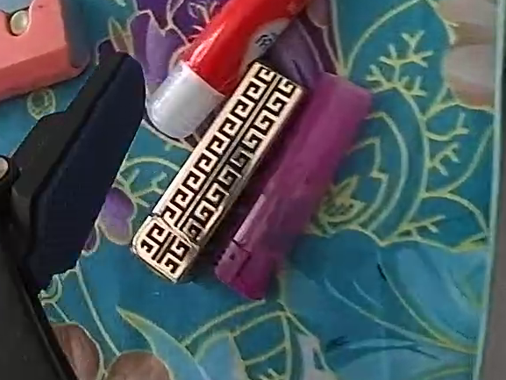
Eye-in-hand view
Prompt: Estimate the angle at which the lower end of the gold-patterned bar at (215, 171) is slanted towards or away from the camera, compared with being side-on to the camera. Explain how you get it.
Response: Ends: lower (150, 267); upper (280, 73)
Axis, upper to lower (right, down, forward): [-0.54, 0.84, 0.08]
Result: 5° away from the camera

